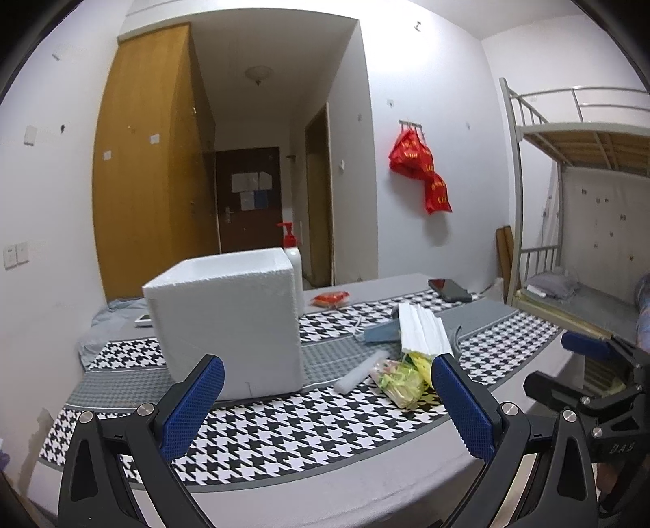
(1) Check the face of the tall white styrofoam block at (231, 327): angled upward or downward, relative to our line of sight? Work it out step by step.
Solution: Normal (right, down, forward): [0.28, 0.18, -0.94]
Result: down
